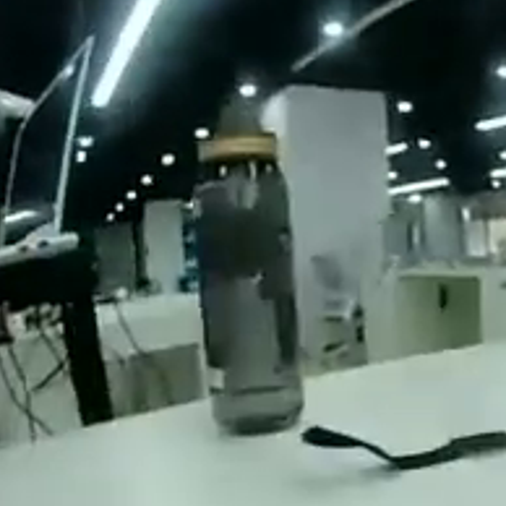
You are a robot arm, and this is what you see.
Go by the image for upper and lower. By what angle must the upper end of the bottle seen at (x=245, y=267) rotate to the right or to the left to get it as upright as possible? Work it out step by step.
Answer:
Ends: upper (x=241, y=102); lower (x=258, y=432)
Axis, lower to upper (right, down, forward): x=-0.06, y=-1.00, z=0.06
Up: x=-0.09, y=-1.00, z=0.03
Result: turn it to the left by 2 degrees
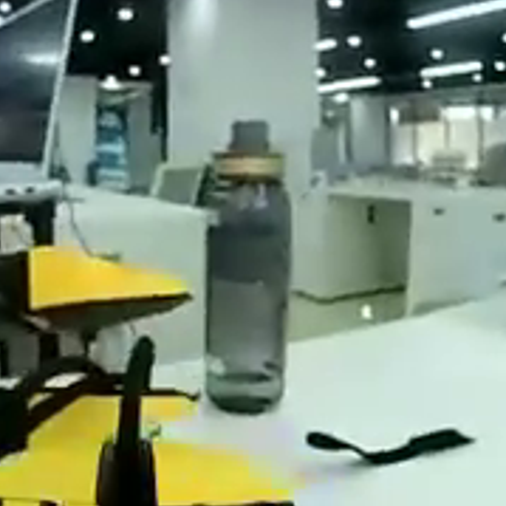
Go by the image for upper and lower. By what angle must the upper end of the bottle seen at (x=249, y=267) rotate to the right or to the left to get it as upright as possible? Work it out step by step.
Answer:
Ends: upper (x=250, y=122); lower (x=243, y=411)
Axis, lower to upper (right, down, forward): x=0.01, y=-0.99, z=-0.14
Up: x=0.01, y=-0.99, z=-0.15
Result: 0 degrees
